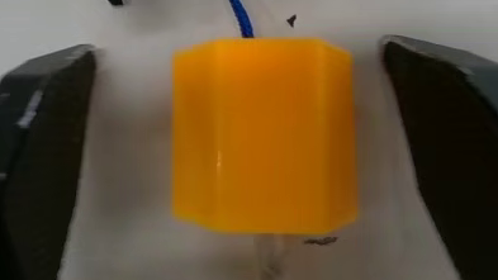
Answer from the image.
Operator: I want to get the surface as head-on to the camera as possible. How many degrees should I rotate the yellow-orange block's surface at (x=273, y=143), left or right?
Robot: turn it left by 5 deg
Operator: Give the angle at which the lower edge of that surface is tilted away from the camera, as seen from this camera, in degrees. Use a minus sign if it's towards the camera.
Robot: 2
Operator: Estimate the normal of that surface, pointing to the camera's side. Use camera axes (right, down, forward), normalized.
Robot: [0.05, 0.02, -1.00]
